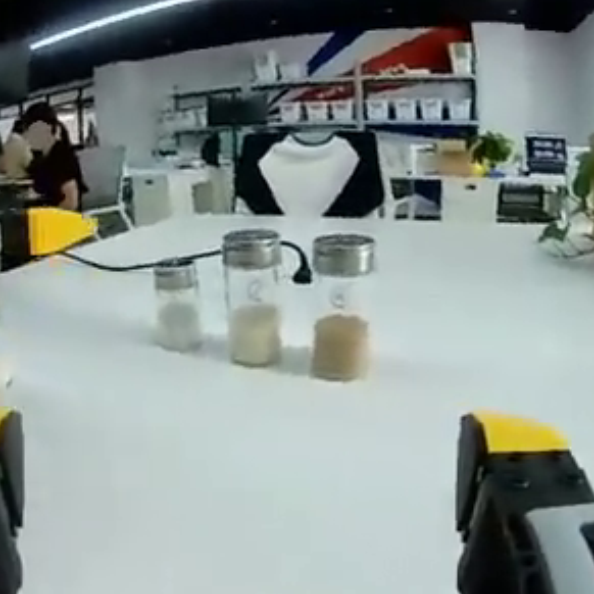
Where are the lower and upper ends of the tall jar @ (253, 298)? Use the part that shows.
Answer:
(255, 367) and (250, 230)
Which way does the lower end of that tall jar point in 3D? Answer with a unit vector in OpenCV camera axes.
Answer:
(0.01, 0.94, 0.34)
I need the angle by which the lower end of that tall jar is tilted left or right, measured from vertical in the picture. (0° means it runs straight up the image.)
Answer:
Right by 2°
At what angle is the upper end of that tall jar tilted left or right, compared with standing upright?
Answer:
0°
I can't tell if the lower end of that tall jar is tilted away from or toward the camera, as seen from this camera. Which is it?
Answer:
Away
